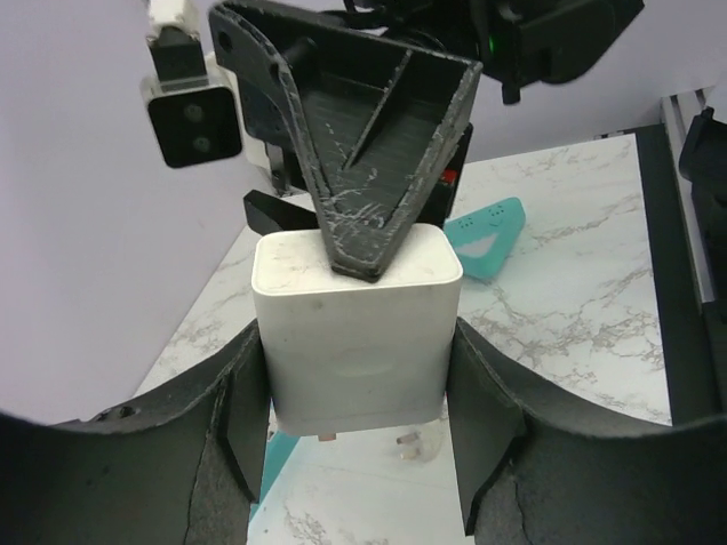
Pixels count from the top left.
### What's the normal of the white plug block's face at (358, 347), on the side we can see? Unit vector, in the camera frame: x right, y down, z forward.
[0.08, 0.53, -0.84]

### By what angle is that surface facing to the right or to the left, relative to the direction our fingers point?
6 degrees to the right.

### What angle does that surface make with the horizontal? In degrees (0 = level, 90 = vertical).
82 degrees.

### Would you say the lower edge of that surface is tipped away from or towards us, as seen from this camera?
Away from us.

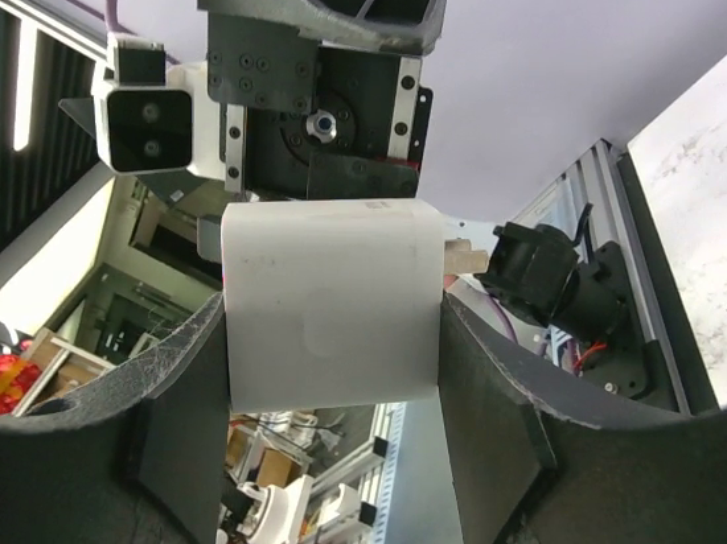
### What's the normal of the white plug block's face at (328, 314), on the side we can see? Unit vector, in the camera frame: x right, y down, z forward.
[0.16, 0.23, -0.96]

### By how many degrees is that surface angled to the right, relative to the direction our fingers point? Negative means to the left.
9

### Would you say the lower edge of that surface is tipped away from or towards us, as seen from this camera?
Away from us.

